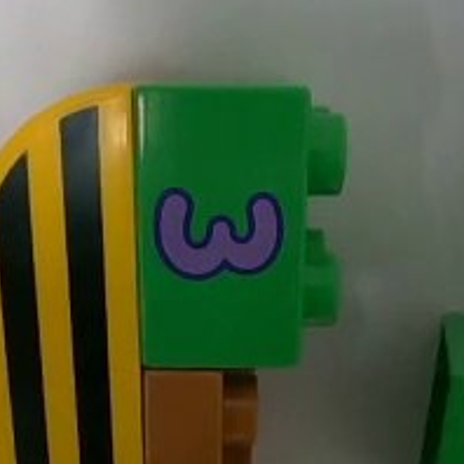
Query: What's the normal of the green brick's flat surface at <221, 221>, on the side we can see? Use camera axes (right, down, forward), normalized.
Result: (0.04, 0.14, -0.99)
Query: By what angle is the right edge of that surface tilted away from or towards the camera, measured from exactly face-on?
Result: away from the camera by 2°
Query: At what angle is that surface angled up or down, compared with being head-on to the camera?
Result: down by 7°
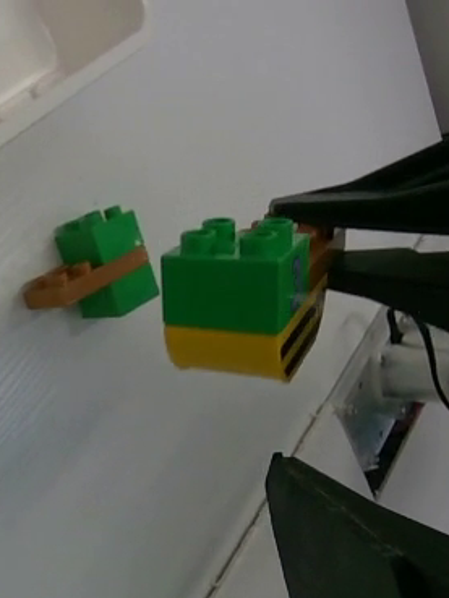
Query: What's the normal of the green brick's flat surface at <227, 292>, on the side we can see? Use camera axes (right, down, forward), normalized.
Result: (-0.32, 0.30, -0.90)
